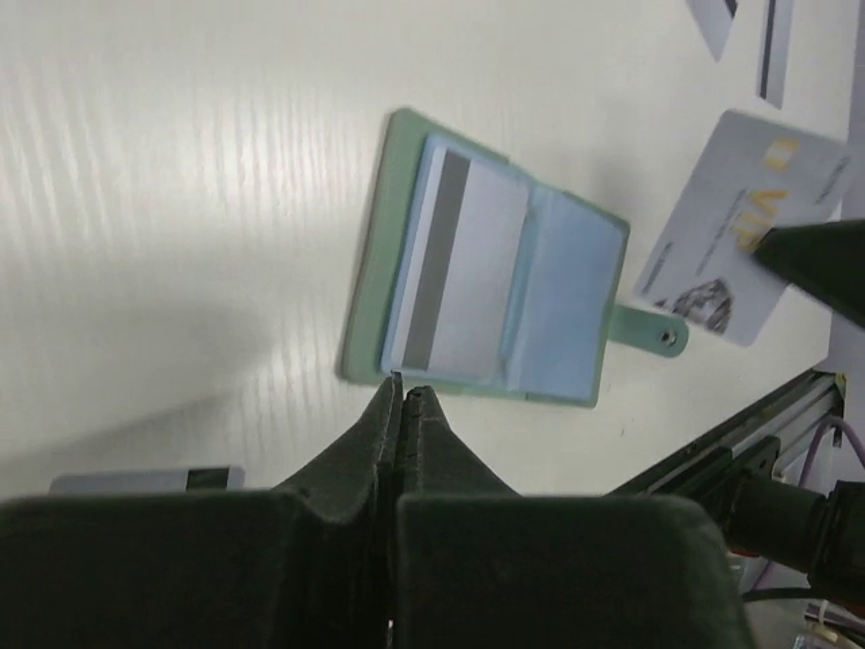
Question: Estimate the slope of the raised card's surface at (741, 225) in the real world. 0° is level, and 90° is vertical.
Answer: 70 degrees.

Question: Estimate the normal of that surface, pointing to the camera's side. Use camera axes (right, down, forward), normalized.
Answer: x=-0.52, y=0.13, z=-0.85

